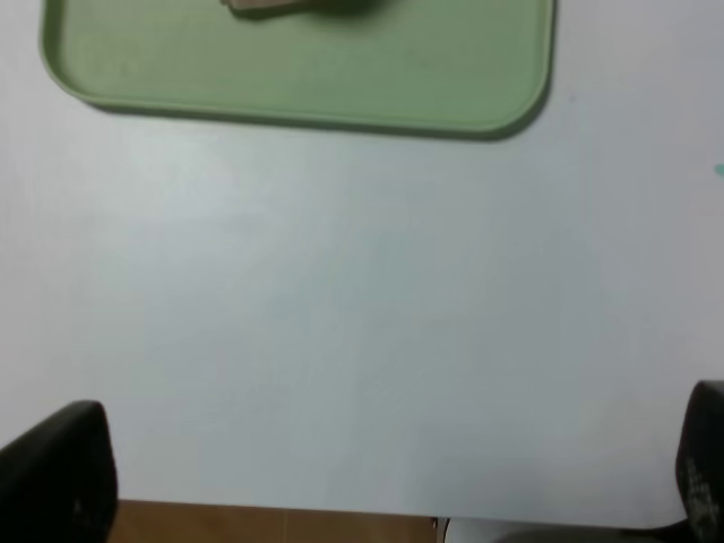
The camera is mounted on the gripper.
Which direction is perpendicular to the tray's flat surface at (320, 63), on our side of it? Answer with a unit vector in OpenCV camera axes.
(-0.06, -0.06, -1.00)
